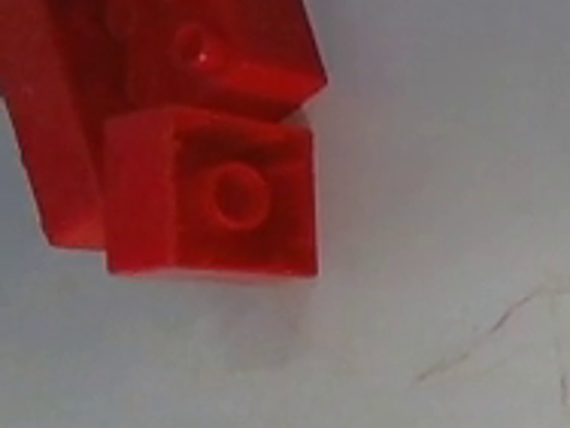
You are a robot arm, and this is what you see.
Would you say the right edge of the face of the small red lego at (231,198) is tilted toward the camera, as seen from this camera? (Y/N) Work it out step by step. Normal (right, down, forward): (0.60, -0.15, -0.78)
Result: N
